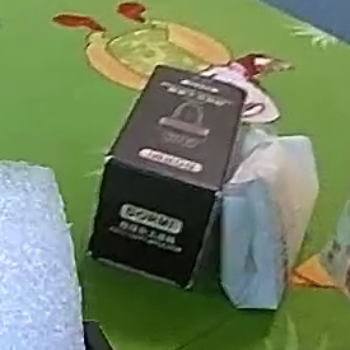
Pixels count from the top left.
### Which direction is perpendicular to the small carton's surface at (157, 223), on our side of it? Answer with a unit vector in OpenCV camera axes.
[-0.16, 0.42, -0.89]

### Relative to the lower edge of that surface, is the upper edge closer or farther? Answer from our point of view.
Closer

